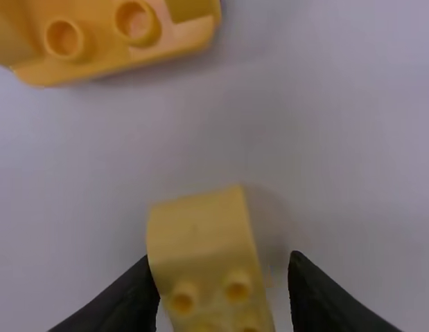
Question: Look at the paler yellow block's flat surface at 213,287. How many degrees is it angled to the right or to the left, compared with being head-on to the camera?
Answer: left by 1°

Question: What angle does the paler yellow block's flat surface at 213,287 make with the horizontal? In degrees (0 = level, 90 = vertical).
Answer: 2°

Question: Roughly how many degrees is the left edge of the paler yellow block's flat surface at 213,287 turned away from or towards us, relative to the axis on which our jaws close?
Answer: towards by 1°

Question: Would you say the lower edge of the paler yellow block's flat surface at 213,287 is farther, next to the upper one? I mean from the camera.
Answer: yes

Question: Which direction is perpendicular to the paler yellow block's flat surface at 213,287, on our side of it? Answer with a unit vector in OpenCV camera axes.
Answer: [-0.02, 0.27, -0.96]

